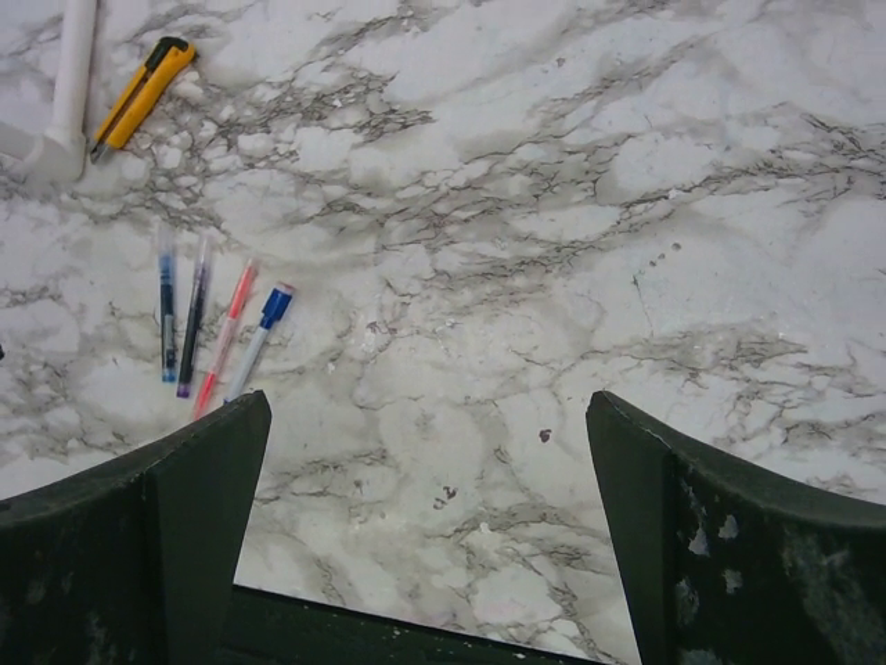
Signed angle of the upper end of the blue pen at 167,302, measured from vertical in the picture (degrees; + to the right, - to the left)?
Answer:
-2
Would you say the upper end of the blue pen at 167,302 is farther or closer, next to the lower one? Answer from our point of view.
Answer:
Farther
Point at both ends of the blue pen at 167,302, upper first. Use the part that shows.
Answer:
165,222 and 169,381
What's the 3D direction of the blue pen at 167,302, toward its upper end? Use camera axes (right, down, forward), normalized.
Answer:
(-0.13, -0.97, 0.21)
